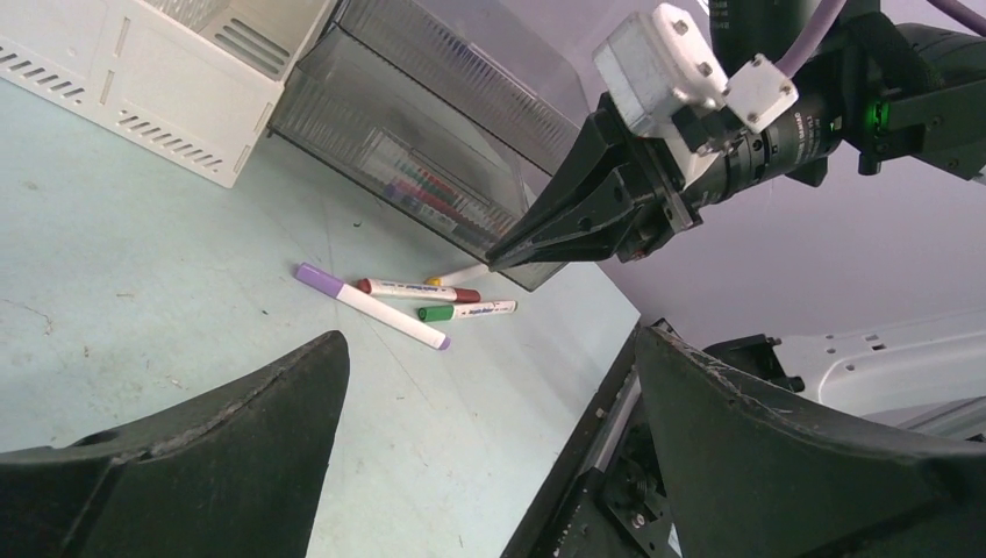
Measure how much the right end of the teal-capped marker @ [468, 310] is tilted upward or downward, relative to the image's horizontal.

Up by 6 deg.

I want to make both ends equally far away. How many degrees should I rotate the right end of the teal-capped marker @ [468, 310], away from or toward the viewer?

Turn it toward the viewer by 49 deg.

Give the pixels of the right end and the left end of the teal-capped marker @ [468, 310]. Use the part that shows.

[517, 305] and [418, 315]

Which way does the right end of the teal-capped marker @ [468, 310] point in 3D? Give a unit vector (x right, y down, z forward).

x=0.63, y=-0.02, z=0.78

